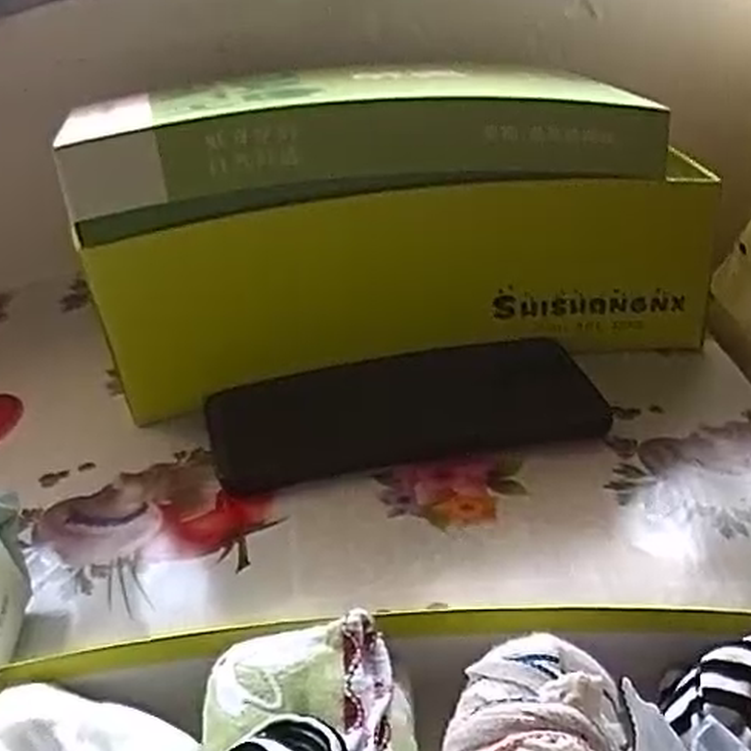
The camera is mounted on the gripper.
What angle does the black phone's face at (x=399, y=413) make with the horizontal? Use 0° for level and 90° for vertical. 1°
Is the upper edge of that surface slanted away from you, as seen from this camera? yes
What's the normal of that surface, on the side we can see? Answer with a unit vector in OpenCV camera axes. x=-0.09, y=-0.85, z=-0.53
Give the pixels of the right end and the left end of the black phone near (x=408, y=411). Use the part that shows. (x=607, y=386) and (x=211, y=455)
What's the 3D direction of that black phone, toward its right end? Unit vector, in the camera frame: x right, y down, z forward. x=0.97, y=-0.20, z=0.16
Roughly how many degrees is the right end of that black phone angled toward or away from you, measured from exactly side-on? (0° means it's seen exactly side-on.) 11° away from me
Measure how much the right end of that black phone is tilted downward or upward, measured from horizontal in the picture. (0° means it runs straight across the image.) 10° upward
